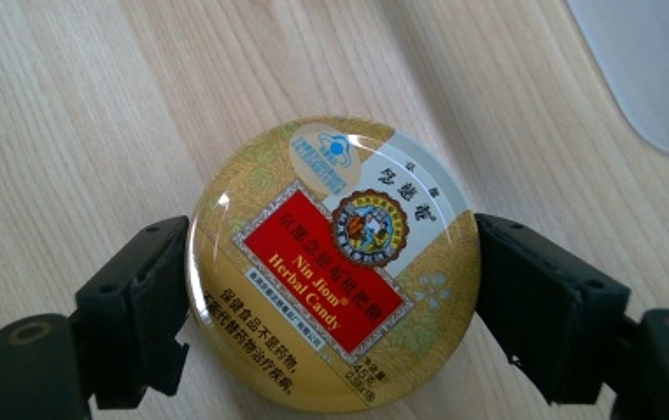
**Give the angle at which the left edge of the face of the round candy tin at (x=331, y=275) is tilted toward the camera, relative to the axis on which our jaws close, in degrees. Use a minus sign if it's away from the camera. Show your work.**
Normal (right, down, forward): x=0.11, y=-0.02, z=-0.99
Line between the fingertips: x=0.99, y=0.01, z=0.10
Result: 0

